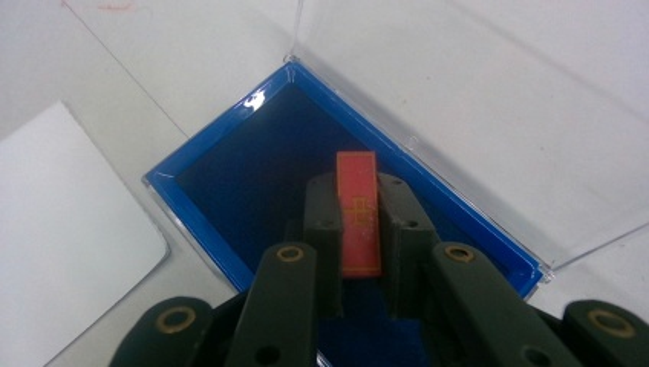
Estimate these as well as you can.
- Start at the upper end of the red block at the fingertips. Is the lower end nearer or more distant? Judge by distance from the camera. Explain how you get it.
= Ends: lower (362,276); upper (356,150)
Axis, upper to lower (right, down, forward): (0.02, 0.94, -0.33)
Result: nearer
